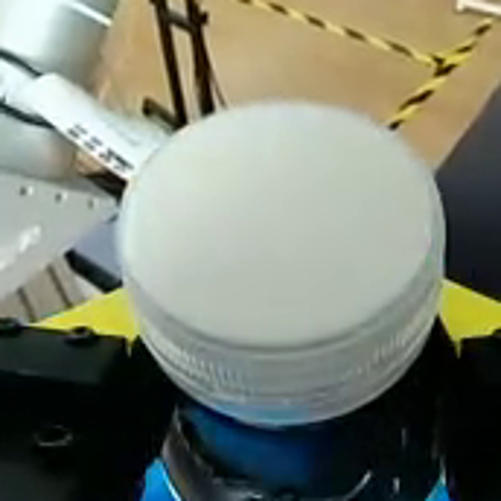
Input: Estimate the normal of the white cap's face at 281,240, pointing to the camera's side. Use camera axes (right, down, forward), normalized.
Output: [-0.12, -0.45, -0.88]
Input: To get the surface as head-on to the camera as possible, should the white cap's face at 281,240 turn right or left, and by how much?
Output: turn it 5° right
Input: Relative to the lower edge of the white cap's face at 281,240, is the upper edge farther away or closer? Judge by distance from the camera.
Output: farther away
